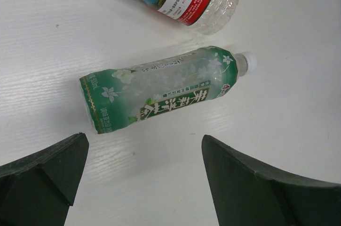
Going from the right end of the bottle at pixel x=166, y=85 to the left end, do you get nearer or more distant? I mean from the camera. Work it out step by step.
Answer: Ends: left x=86, y=110; right x=255, y=58
Axis, right to left (right, down, forward): (-0.88, 0.31, -0.37)
Result: Nearer.
